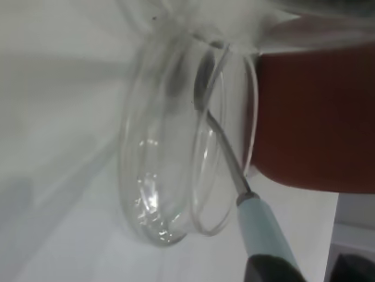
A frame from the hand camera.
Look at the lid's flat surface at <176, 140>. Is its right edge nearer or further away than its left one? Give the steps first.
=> Normal (right, down, forward): [0.92, 0.16, -0.36]
Result: Further away
